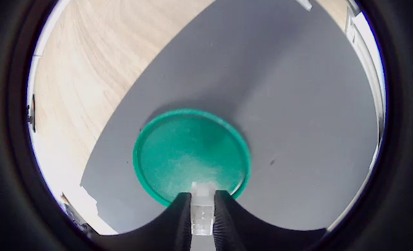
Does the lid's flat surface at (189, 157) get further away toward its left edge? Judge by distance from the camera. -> yes
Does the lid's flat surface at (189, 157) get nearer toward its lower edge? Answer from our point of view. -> no
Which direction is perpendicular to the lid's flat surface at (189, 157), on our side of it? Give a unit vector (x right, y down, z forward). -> [-0.07, 0.13, -0.99]
